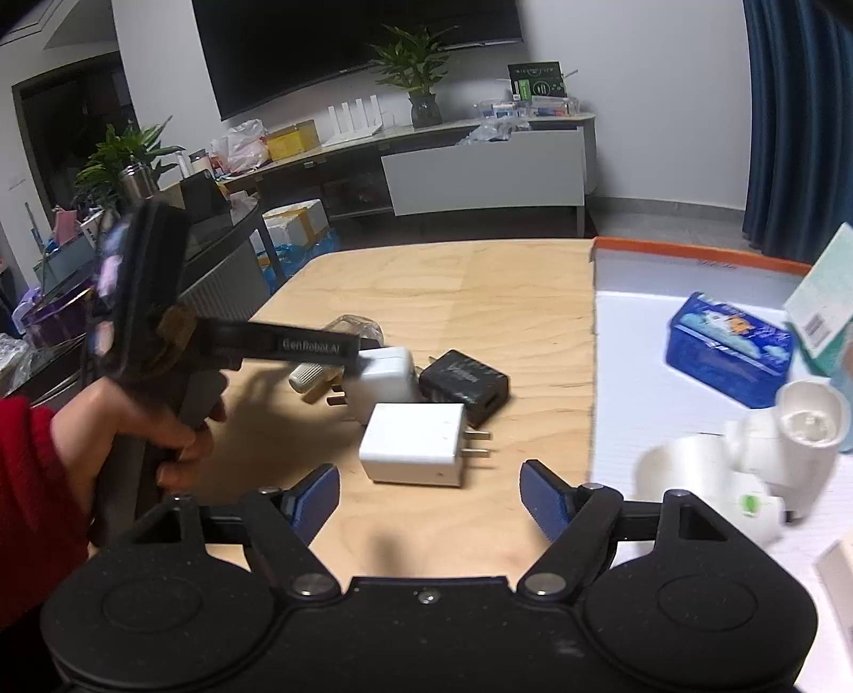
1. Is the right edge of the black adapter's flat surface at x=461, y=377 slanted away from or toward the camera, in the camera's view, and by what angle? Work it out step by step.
Normal (right, down, forward): [-0.11, -0.76, -0.64]
Result: 4° toward
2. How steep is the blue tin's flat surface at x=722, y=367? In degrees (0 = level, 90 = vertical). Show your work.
Normal (right, down, forward): [-0.76, 0.46, -0.46]
Up: [-0.20, -0.78, -0.59]
Result: 87°
